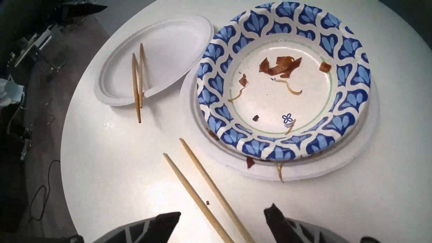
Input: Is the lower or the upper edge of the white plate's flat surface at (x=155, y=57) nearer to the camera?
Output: The lower edge
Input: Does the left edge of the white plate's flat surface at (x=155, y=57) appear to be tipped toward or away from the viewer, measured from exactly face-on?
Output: Away from the viewer
